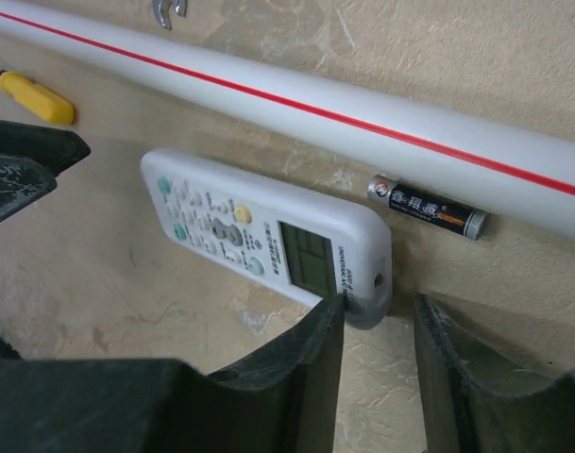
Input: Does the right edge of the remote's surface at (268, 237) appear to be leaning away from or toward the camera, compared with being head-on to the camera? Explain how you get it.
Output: Normal (right, down, forward): x=-0.70, y=0.41, z=-0.59
Result: toward
